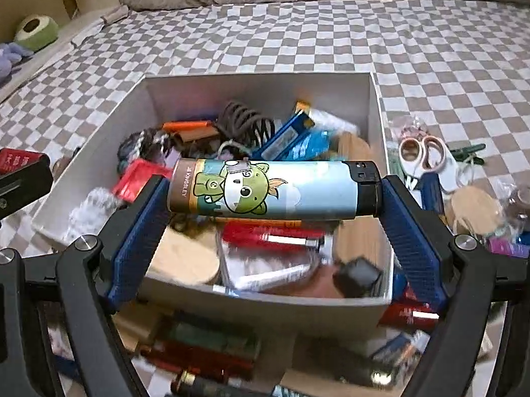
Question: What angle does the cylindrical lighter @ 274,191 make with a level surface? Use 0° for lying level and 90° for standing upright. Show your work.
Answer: Ends: right 381,189; left 168,185
Axis, left to right (right, down, forward): (0.99, 0.02, -0.11)
Up: (-0.11, -0.61, -0.78)
Result: 2°.

